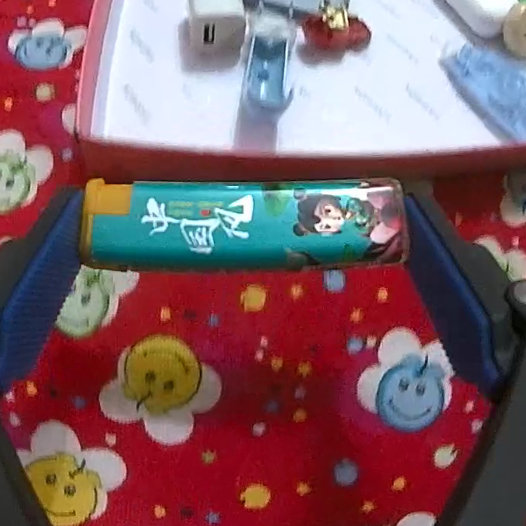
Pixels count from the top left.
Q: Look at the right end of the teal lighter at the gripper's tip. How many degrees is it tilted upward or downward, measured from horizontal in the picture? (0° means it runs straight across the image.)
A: 1 deg up
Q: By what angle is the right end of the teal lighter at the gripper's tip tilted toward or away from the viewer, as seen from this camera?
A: 1 deg away
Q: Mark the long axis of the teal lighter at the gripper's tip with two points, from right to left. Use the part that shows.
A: (406, 221) and (79, 224)
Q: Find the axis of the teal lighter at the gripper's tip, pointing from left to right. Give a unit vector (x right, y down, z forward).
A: [1.00, -0.02, 0.06]
